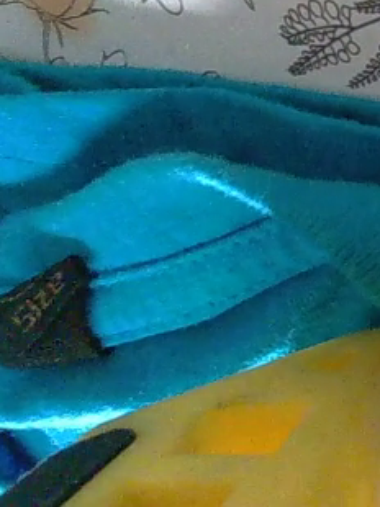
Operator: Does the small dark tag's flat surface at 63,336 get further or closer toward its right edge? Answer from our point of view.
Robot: Closer
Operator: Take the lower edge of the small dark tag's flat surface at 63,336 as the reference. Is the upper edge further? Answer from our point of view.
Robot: Nope
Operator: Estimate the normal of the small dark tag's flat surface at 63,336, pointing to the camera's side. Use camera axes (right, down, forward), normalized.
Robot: [-0.20, 0.41, -0.89]
